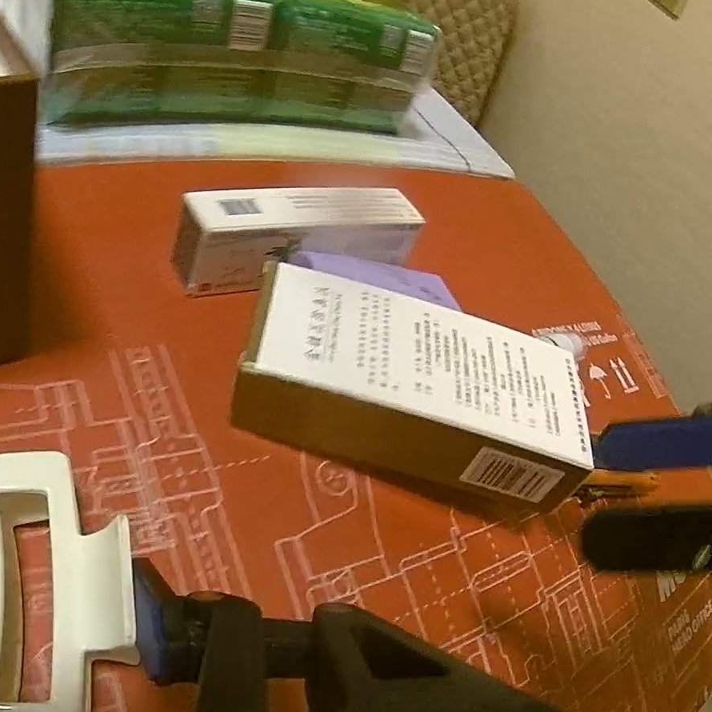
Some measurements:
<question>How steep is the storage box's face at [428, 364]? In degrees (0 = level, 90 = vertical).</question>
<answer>10°</answer>
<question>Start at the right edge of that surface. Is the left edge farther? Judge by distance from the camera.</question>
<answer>no</answer>
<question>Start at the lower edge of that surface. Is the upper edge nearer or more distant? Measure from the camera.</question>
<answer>more distant</answer>
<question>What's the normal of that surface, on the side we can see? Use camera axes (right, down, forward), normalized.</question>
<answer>x=0.28, y=-0.63, z=-0.72</answer>
